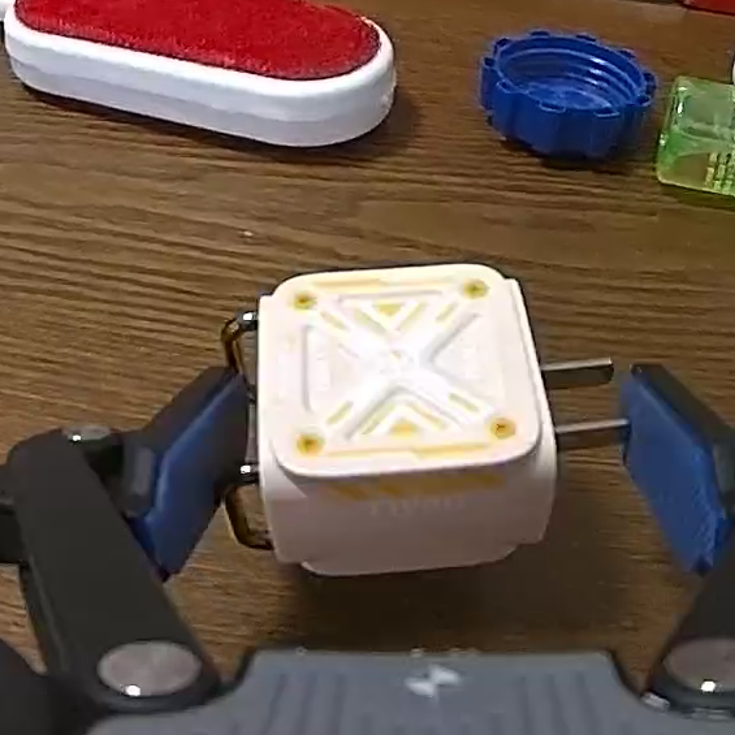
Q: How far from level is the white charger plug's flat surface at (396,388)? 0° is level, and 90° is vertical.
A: 6°
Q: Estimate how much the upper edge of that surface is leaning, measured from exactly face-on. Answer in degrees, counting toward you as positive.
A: -38
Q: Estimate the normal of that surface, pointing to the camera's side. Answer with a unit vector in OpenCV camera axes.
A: x=-0.03, y=-0.63, z=-0.77
